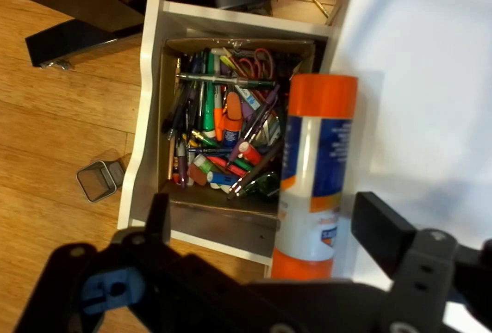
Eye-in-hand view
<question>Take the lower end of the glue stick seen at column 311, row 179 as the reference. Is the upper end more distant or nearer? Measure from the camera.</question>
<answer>Nearer.</answer>
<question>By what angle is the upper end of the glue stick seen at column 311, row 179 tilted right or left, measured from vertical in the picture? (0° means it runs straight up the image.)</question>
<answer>Right by 6 degrees.</answer>
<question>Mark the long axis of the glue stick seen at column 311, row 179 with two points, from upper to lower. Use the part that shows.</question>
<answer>column 322, row 73 and column 300, row 284</answer>
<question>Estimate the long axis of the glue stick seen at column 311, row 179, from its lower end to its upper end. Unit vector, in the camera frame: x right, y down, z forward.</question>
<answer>(0.05, -0.98, -0.22)</answer>
